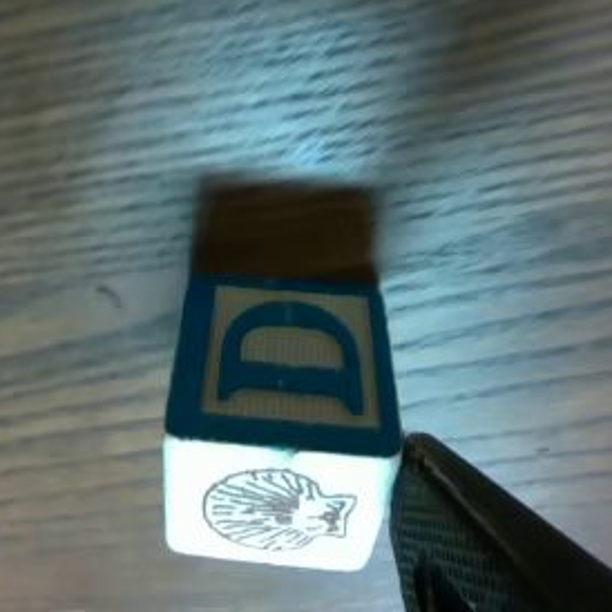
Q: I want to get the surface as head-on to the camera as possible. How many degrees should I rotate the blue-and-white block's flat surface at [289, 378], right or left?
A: Turn it left by 4 degrees
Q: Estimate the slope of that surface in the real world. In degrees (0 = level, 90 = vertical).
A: 87 degrees
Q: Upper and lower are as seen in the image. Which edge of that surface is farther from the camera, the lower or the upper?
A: Upper
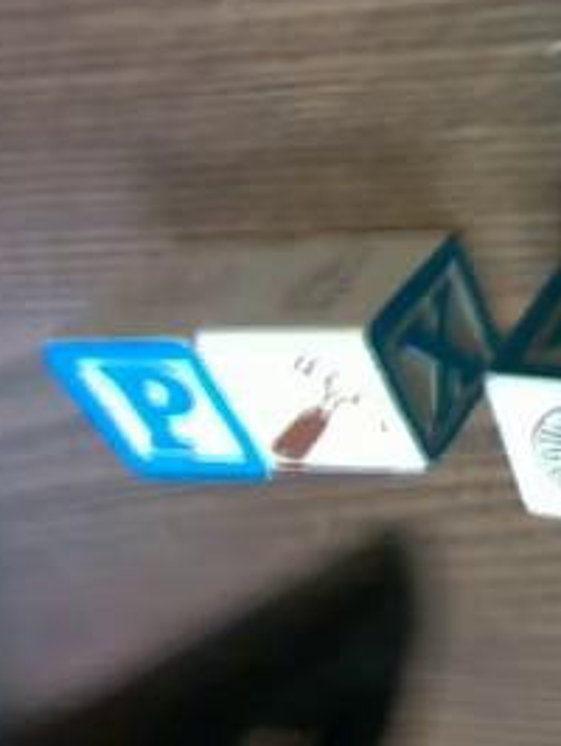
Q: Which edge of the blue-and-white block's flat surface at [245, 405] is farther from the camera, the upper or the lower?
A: Lower
